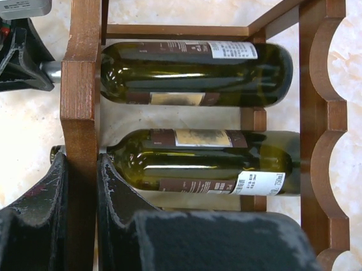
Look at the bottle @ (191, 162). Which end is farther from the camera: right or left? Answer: the right end
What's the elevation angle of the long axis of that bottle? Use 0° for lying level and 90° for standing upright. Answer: 8 degrees
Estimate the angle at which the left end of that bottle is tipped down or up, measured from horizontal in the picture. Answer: up by 2 degrees
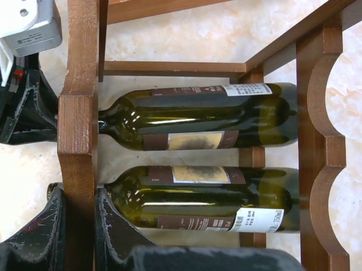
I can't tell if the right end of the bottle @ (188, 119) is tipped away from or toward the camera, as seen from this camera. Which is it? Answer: away from the camera
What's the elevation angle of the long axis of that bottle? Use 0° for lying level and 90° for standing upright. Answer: 2 degrees
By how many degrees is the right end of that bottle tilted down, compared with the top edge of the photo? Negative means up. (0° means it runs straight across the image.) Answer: -4
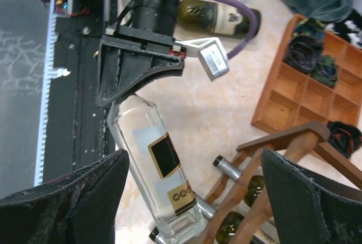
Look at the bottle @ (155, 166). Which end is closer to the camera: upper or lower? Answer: the upper end
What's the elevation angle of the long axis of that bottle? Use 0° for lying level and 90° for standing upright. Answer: 14 degrees
